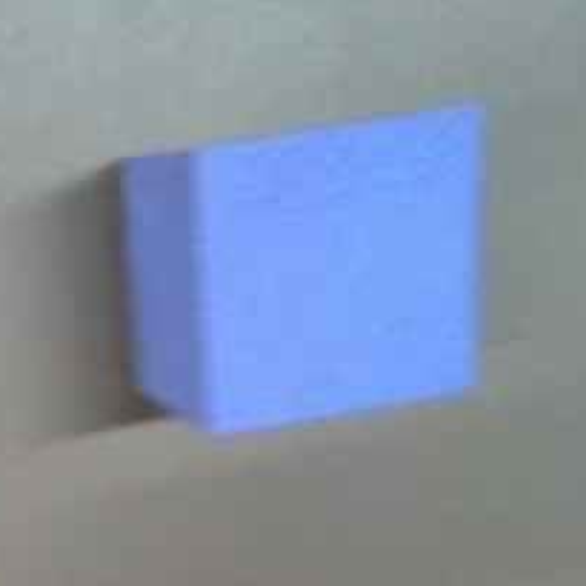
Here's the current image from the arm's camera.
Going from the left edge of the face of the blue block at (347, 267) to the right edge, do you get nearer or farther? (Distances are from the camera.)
Farther.
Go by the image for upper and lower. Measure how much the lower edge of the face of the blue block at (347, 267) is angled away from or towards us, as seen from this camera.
Away by 5°.
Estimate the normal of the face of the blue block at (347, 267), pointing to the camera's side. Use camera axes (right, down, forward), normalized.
[0.40, 0.10, -0.91]
